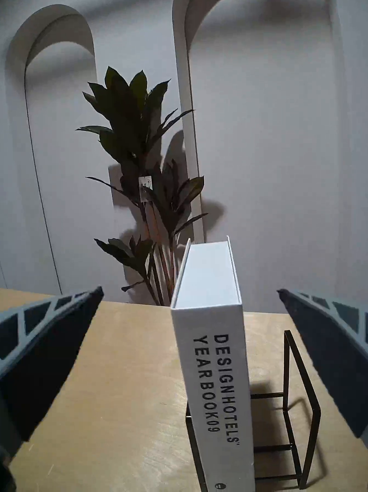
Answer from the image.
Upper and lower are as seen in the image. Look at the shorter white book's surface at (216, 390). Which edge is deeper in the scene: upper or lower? The lower edge
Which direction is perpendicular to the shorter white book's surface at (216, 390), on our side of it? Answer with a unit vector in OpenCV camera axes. [-0.14, 0.32, -0.94]
